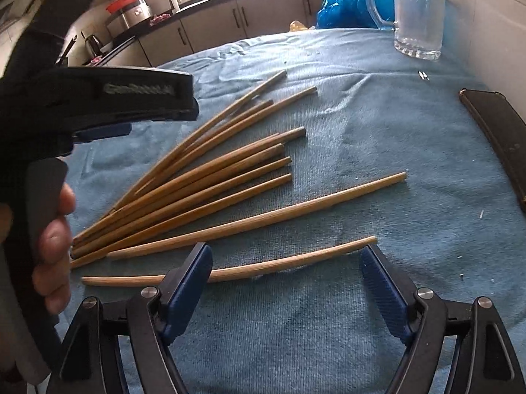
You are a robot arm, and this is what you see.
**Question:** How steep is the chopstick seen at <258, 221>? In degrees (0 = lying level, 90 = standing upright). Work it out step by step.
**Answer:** Ends: left <108, 257>; right <407, 175>
Axis, right to left (right, down, forward): (-0.96, 0.27, 0.09)
Up: (-0.24, -0.54, -0.81)
Result: 1 degree

